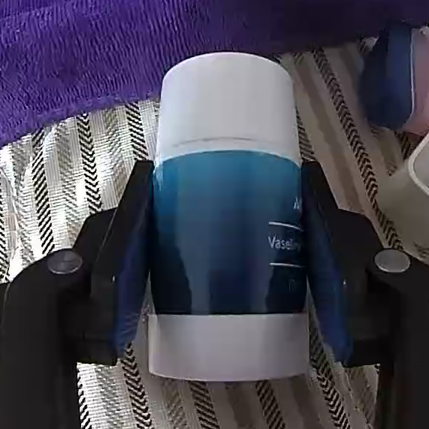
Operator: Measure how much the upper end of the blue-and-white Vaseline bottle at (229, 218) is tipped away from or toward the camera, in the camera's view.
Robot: away by 8 degrees
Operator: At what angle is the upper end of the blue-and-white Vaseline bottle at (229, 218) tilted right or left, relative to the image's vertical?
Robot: right by 1 degree
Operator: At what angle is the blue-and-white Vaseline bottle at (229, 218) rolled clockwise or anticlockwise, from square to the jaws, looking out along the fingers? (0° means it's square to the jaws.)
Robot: clockwise by 1 degree
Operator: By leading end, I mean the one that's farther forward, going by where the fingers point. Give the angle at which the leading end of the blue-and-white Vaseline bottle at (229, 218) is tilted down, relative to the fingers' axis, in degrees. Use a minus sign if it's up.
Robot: -48
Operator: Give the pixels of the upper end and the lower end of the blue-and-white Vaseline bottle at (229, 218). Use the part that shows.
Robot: (231, 52) and (227, 381)
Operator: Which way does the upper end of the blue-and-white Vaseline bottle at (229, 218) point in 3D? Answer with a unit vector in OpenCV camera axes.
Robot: [0.02, -0.99, 0.13]
